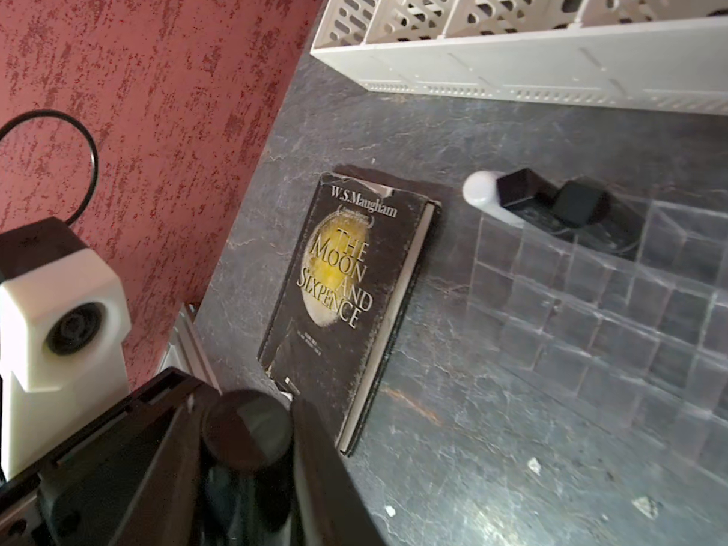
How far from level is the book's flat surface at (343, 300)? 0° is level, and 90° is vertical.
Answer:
2 deg
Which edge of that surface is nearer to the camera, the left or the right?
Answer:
right
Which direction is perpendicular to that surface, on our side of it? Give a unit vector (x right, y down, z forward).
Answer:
x=-0.70, y=-0.20, z=-0.69
